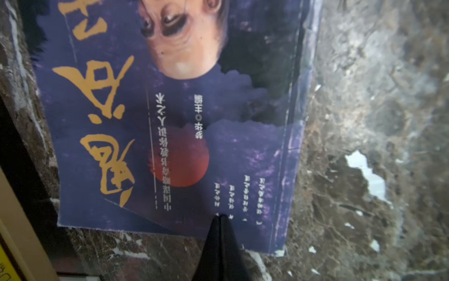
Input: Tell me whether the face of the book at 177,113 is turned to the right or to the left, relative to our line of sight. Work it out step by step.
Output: Normal (right, down, forward): [-0.17, 0.27, -0.95]
Result: To the left
